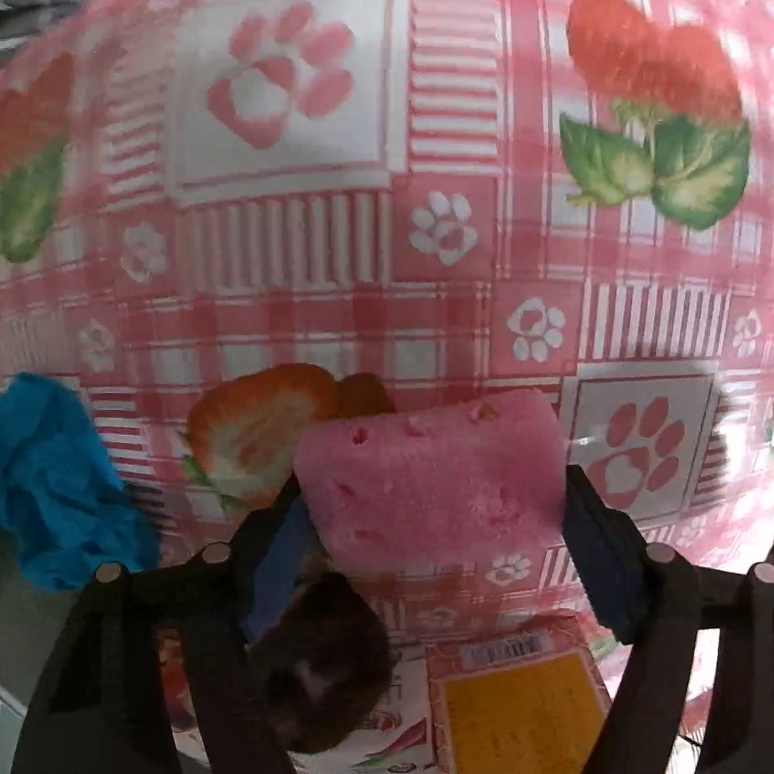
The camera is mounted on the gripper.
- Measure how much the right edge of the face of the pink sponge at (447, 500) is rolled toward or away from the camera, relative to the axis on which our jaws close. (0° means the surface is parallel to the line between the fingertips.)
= away by 5°
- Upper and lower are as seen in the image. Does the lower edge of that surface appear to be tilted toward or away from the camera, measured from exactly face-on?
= away
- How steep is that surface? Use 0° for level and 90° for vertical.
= 7°
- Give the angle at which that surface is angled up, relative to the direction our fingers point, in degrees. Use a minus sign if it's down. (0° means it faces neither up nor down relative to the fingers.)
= 3
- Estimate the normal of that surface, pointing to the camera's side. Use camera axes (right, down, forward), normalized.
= (-0.03, 0.26, -0.97)
